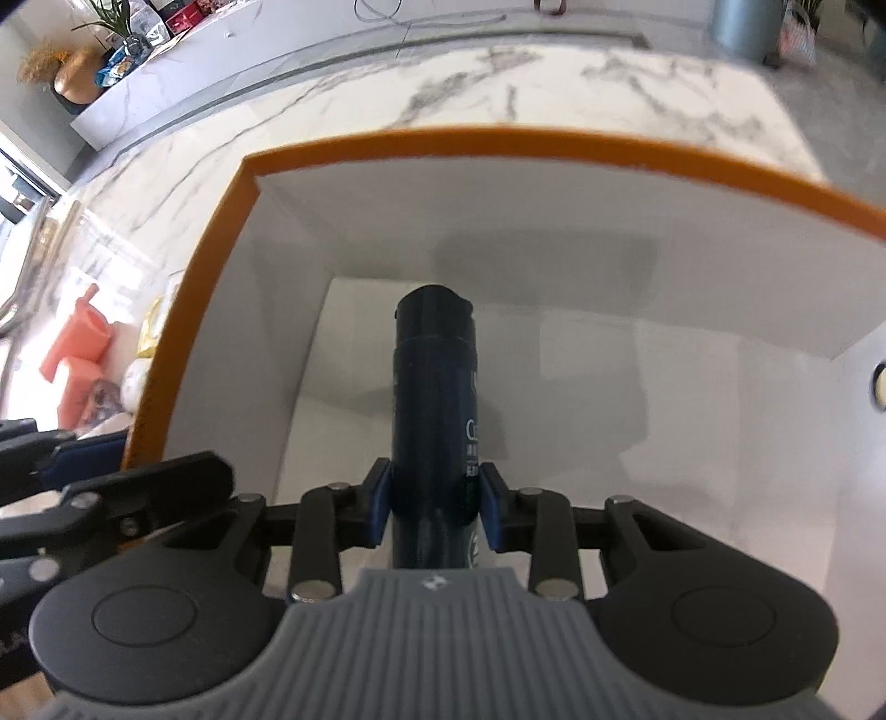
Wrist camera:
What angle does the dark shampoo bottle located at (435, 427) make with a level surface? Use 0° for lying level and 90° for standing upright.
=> 5 degrees
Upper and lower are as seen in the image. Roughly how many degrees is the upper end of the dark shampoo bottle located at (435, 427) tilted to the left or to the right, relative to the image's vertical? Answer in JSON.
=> {"direction": "left", "degrees": 1}
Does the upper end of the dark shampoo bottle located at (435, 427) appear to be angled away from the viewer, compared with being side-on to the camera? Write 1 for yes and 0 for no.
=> 1
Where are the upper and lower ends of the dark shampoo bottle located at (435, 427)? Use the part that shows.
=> (433, 284) and (436, 569)
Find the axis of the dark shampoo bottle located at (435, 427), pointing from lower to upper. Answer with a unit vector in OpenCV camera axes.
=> (-0.02, -0.90, 0.44)
